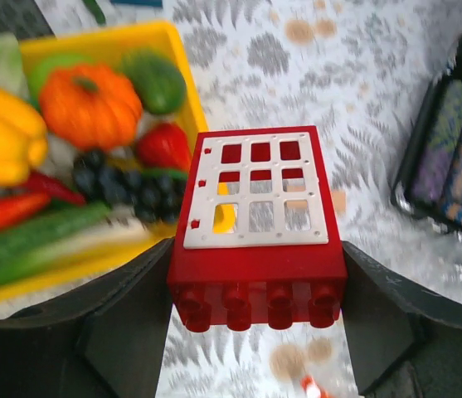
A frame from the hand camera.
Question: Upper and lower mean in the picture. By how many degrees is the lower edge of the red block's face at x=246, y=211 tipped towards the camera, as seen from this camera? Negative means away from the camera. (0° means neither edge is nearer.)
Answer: 40

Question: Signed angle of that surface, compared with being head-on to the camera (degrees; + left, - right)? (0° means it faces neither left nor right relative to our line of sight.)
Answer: 6

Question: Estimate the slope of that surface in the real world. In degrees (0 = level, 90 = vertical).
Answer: 33°

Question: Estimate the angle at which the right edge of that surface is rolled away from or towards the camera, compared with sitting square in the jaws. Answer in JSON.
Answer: {"direction": "towards", "degrees": 3}

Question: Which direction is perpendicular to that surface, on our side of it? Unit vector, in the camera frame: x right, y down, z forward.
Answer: x=-0.11, y=-0.67, z=-0.74

